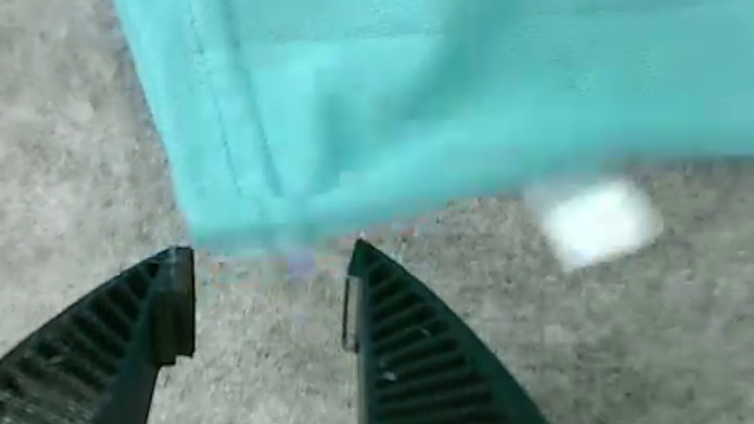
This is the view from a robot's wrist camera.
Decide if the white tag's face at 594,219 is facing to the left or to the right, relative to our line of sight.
right
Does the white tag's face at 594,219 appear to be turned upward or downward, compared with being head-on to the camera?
down
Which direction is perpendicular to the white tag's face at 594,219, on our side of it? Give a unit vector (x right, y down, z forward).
[0.14, 0.45, -0.88]
